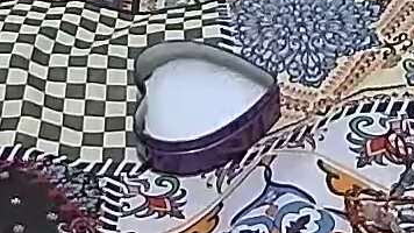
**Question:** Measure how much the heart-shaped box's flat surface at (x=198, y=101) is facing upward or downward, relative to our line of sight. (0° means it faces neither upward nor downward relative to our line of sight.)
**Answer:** 44 deg upward.

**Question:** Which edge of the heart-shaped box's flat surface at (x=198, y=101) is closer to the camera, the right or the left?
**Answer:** The right edge.

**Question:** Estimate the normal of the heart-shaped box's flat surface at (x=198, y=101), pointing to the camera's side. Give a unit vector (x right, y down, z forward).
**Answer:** (-0.10, -0.67, -0.73)

